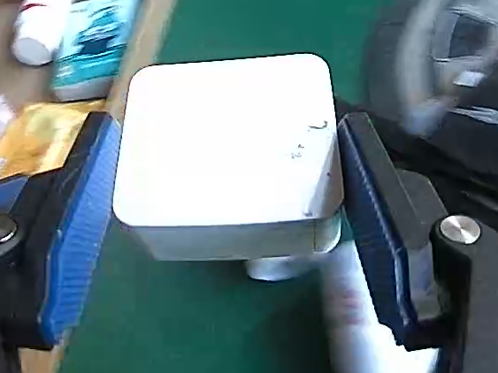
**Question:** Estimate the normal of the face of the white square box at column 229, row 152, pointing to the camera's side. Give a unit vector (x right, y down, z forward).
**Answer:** [-0.11, -0.35, -0.93]

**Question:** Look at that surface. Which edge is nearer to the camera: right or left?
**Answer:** the right edge

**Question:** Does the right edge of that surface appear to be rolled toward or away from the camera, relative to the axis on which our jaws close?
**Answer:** toward the camera

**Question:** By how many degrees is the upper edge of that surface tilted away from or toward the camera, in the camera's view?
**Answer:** 24° away from the camera

